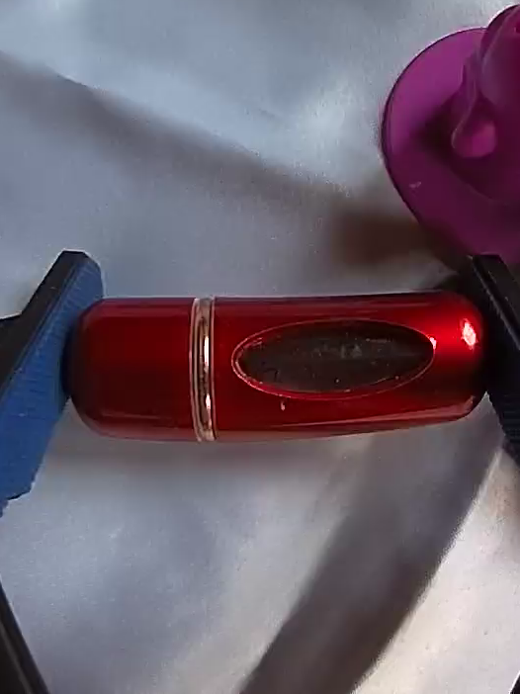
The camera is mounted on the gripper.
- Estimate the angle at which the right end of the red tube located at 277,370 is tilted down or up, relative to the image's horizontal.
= up by 4°
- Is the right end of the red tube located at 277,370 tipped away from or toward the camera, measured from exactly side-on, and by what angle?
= toward the camera by 1°
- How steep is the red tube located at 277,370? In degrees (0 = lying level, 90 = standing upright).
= 1°
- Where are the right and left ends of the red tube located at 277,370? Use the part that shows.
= 484,346 and 68,373
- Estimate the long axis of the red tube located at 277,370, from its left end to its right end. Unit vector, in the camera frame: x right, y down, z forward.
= [1.00, -0.06, -0.03]
